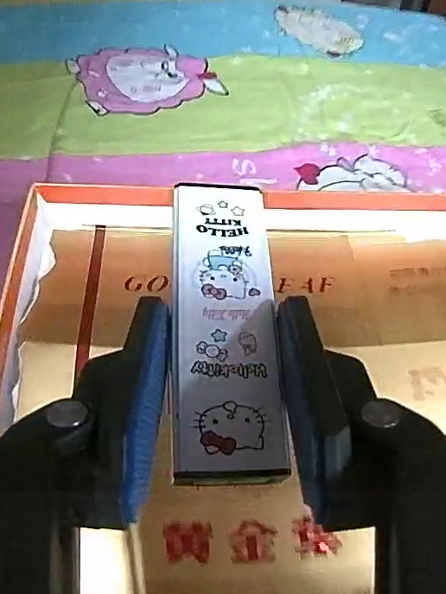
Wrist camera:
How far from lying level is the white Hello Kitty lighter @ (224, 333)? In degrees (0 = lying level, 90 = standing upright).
7°
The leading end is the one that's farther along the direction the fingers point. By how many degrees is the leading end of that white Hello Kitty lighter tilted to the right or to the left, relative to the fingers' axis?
3° left
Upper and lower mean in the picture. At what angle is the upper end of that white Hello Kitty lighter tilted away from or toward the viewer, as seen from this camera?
24° away
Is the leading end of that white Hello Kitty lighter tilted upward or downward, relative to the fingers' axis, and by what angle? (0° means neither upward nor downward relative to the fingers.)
35° up
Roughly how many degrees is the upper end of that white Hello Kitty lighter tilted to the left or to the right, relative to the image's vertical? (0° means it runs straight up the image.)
3° left
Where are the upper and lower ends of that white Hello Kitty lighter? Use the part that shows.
(216, 181) and (232, 485)
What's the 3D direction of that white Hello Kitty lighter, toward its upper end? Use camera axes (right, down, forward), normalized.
(-0.04, -0.89, 0.44)
